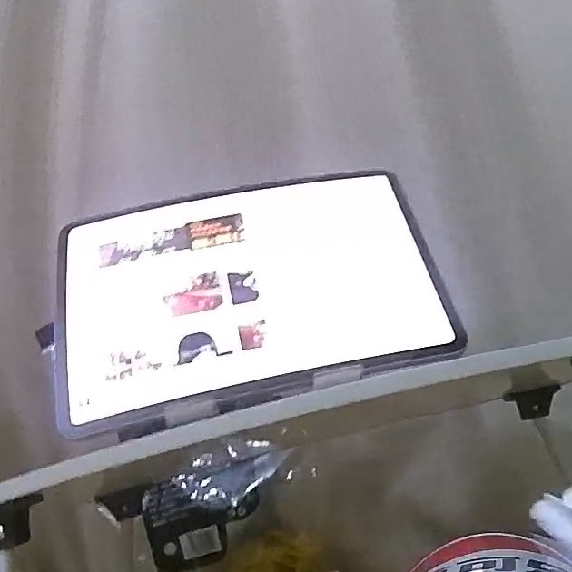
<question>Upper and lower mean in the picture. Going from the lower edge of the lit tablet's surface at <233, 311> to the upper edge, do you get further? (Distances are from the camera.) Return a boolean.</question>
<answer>true</answer>
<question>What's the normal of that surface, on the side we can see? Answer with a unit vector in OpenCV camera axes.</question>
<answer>[0.01, -0.67, -0.75]</answer>
